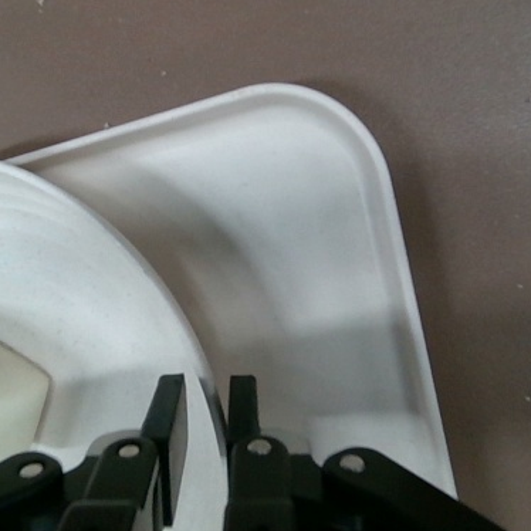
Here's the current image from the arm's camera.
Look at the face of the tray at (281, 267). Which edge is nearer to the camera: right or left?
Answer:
The right edge.
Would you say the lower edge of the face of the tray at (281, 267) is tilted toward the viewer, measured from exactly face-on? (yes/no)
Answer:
No.
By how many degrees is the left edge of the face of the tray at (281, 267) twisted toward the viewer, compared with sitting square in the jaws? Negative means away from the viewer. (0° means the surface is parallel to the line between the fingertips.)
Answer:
-20
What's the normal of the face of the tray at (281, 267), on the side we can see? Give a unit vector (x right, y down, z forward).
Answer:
[-0.30, 0.17, -0.94]
